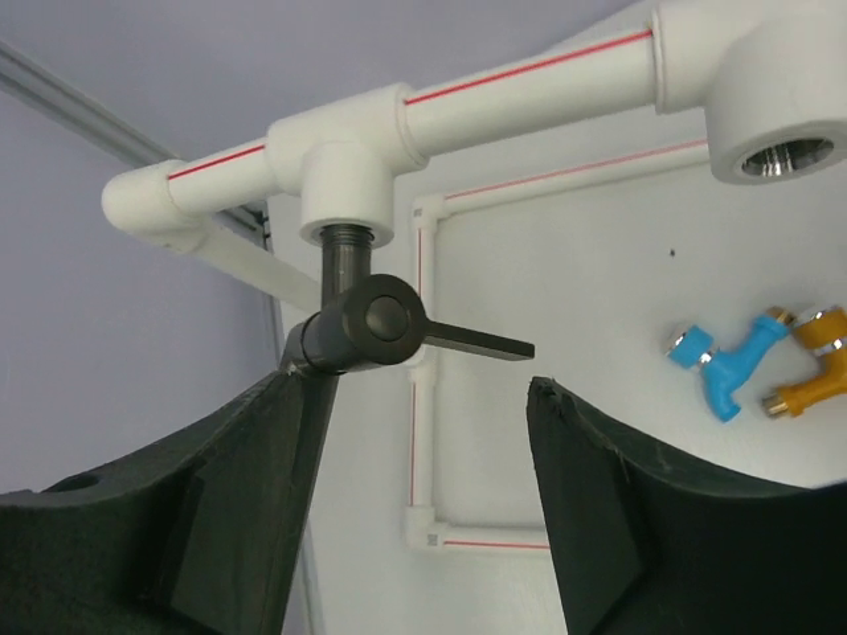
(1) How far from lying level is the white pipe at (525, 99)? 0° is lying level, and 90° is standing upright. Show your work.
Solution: Ends: left (408, 129); right (655, 66)
Axis, right to left (right, down, forward): [-0.92, 0.10, 0.38]
Up: [-0.42, -0.27, -0.87]
Result: 2°
